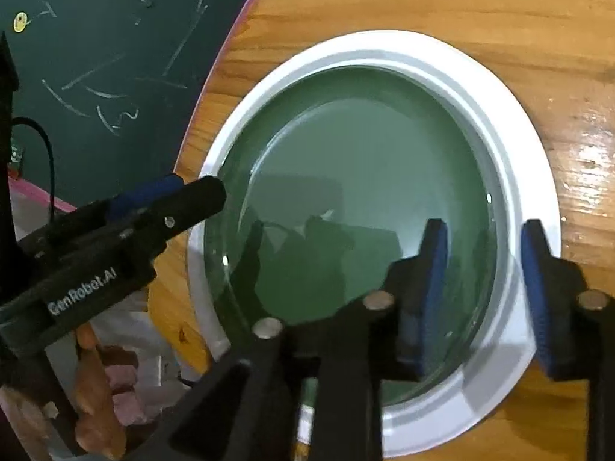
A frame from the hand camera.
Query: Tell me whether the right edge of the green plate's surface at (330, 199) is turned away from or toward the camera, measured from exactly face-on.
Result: Toward
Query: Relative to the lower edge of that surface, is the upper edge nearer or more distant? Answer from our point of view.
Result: More distant
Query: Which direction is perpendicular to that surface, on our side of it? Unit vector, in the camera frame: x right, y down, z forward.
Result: [-0.62, -0.13, -0.77]
